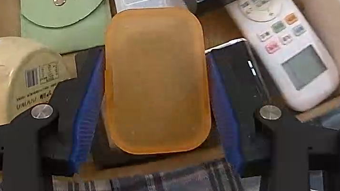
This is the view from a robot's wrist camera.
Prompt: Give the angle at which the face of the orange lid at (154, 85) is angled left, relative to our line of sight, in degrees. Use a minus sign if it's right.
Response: 0

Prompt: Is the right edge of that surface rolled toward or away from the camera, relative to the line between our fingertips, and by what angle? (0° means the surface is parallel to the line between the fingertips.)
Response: 0°.

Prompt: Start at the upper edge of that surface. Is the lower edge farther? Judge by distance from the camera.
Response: Yes.

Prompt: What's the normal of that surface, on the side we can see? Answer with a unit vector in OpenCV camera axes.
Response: (0.06, 0.23, -0.97)

